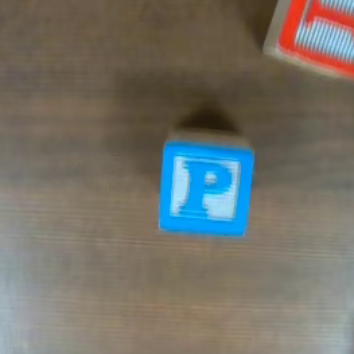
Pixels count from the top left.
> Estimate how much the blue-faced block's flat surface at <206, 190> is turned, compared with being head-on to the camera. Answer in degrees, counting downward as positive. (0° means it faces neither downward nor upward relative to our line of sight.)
17
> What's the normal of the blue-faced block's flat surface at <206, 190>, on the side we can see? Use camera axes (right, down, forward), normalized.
x=-0.06, y=0.26, z=-0.96
